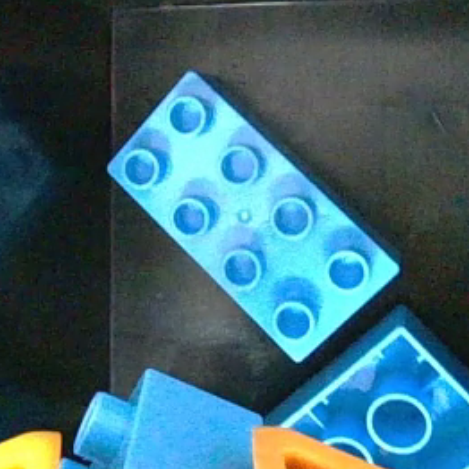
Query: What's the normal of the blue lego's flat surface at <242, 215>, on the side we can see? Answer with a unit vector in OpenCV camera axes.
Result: x=-0.17, y=0.12, z=-0.98
